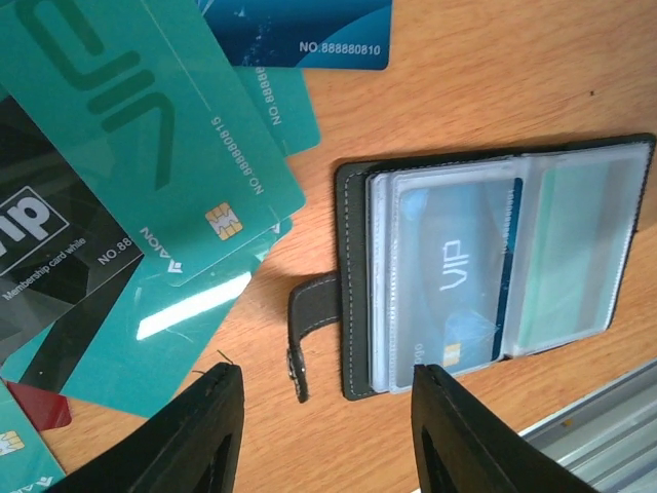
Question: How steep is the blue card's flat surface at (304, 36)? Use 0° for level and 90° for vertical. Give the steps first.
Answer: Normal (right, down, forward): (0.32, 0.33, -0.89)
Up: (0.33, 0.34, -0.88)
Result: 1°

